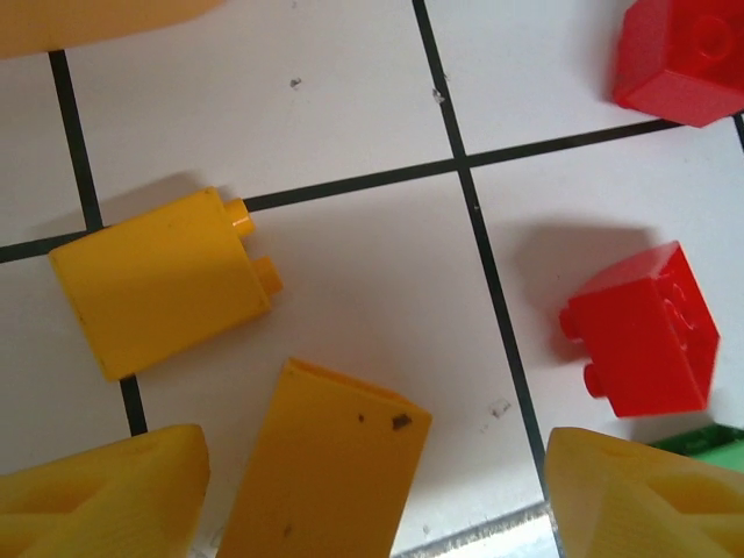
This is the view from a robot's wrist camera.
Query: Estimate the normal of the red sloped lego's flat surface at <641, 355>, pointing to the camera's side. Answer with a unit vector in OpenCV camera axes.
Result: (-0.66, 0.19, -0.73)
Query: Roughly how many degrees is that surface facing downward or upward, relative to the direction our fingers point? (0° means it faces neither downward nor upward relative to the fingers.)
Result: upward by 12 degrees
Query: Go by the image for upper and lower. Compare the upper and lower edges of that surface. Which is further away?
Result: the lower edge
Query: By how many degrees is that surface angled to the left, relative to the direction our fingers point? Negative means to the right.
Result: 42
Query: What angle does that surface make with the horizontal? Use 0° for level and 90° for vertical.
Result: 54 degrees
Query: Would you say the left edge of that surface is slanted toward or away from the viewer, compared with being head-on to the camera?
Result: away from the viewer
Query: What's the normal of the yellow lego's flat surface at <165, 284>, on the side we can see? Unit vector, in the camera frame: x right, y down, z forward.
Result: (0.17, -0.10, -0.98)
